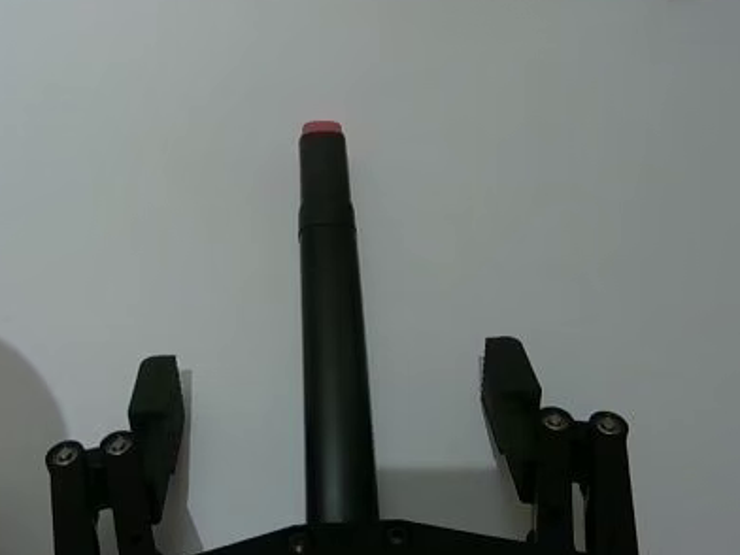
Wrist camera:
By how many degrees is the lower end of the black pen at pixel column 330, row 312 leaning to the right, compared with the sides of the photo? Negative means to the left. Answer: 3
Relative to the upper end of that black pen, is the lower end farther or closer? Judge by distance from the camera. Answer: closer
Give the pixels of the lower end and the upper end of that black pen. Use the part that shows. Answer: column 341, row 523 and column 319, row 121
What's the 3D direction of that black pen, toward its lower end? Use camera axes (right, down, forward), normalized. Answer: (0.08, 0.87, -0.49)
